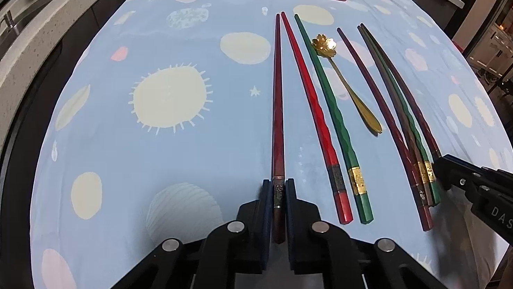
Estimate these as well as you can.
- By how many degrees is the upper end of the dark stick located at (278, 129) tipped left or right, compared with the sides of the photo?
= 0°
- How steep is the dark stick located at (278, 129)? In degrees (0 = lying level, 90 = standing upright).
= 2°
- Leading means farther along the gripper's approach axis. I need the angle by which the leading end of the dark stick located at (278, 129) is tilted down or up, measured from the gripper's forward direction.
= 42° up
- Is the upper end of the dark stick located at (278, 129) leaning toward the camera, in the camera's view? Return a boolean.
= false
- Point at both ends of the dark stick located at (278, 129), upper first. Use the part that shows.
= (277, 14) and (278, 243)
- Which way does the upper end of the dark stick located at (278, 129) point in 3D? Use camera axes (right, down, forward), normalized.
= (0.05, -0.88, 0.48)
